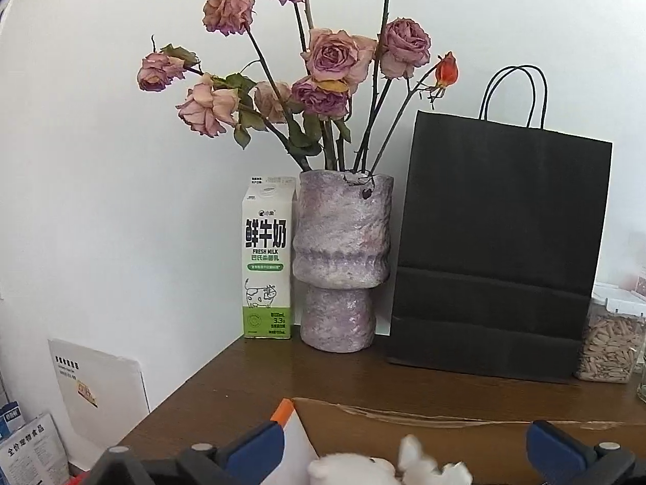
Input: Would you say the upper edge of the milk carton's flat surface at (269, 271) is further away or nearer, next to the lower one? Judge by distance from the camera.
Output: Nearer
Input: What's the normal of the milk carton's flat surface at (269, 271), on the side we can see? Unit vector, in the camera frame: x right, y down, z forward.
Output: (-0.05, 0.11, -0.99)
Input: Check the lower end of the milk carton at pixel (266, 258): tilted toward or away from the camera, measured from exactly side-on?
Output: Away from the camera
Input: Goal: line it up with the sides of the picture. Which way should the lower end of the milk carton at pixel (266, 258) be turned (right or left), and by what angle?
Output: Turn it 1 degree right
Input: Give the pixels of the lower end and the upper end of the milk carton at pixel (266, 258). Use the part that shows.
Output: (267, 339) and (269, 176)
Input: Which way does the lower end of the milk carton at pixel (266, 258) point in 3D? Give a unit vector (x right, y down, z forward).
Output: (-0.04, 0.99, 0.11)
